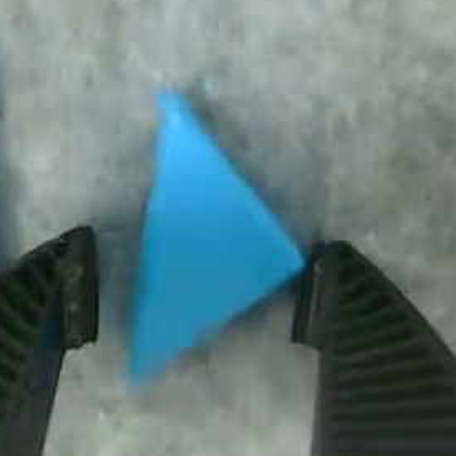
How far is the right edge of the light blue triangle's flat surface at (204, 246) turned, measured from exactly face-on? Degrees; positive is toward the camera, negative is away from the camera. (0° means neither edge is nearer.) -1
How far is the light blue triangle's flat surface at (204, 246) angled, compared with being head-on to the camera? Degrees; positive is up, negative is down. -23
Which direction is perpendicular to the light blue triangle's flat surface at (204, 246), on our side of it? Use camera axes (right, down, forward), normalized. x=0.05, y=0.37, z=-0.93
